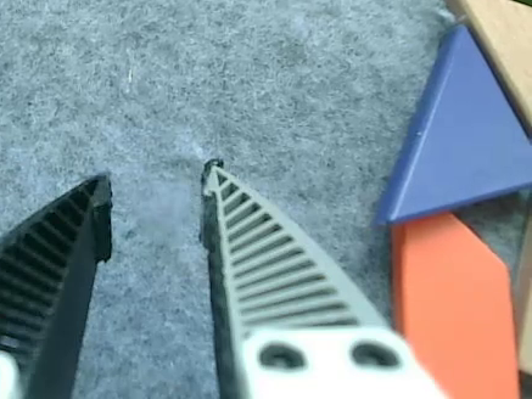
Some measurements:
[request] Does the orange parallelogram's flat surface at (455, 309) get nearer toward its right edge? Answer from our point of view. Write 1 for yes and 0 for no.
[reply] 0
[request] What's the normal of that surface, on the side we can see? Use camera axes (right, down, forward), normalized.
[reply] [0.10, -0.25, -0.96]
